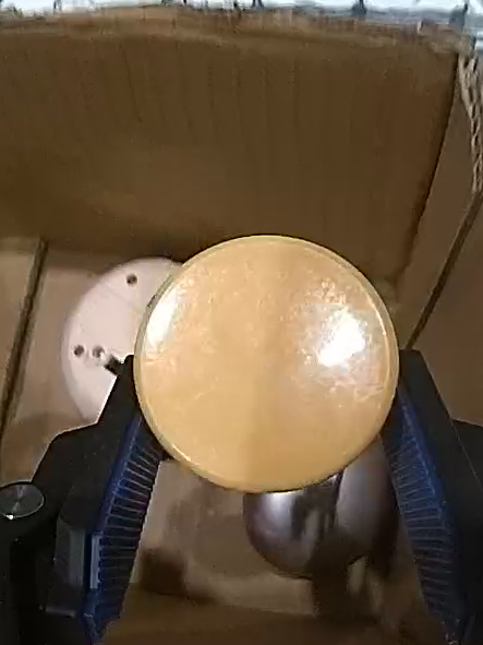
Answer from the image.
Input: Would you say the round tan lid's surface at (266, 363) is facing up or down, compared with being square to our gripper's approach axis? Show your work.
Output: Normal (right, down, forward): (-0.02, -0.05, -1.00)
Fingers: (0.04, -0.43, 0.90)
Result: up
